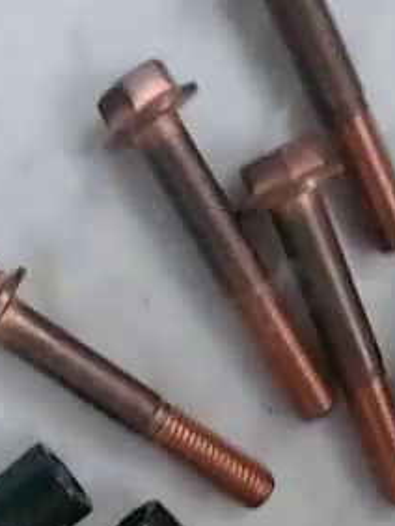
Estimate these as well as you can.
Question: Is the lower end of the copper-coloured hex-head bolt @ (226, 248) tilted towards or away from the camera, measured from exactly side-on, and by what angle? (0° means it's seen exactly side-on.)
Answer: Away by 3°

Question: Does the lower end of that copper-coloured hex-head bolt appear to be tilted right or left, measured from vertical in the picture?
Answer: Right

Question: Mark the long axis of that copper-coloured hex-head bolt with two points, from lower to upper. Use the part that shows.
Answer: (324, 414) and (125, 75)

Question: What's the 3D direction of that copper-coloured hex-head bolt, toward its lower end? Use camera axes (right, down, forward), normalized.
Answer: x=0.52, y=0.85, z=0.05

